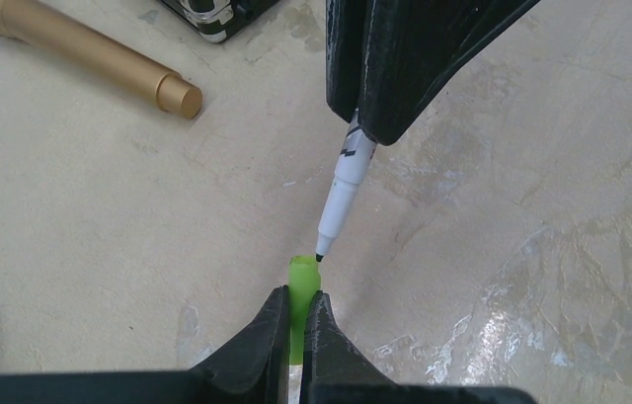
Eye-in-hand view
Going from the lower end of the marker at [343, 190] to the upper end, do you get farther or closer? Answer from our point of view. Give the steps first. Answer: Ends: upper [369, 115]; lower [318, 261]
Axis, lower to upper (right, down, forward): (0.27, -0.87, -0.42)
Result: Closer
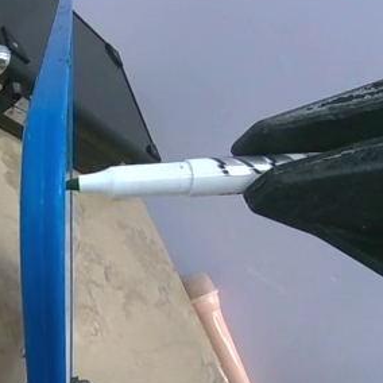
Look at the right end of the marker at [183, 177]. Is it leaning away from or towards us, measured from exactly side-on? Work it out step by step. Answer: Ends: right [308, 164]; left [68, 190]
Axis, left to right (right, down, forward): (0.94, -0.09, 0.34)
Result: Away from us
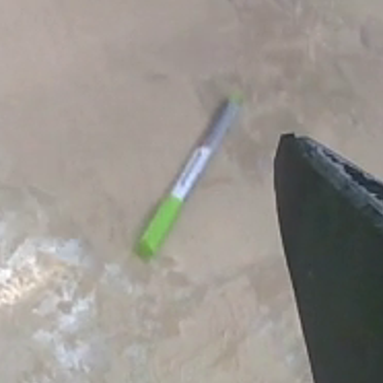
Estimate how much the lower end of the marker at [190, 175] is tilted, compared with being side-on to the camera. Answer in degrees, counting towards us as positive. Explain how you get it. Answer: Ends: lower [140, 256]; upper [238, 95]
Axis, upper to lower (right, down, forward): (-0.40, 0.66, -0.63)
Result: 40
